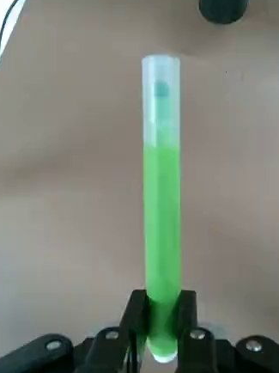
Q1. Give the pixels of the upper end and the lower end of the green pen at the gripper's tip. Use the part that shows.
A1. column 160, row 55 and column 164, row 362

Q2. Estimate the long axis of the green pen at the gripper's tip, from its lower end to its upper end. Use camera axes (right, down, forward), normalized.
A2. (-0.02, -0.99, -0.11)

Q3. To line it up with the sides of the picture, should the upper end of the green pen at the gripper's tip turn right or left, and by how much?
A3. turn it 1° right

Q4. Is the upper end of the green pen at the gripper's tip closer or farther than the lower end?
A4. closer

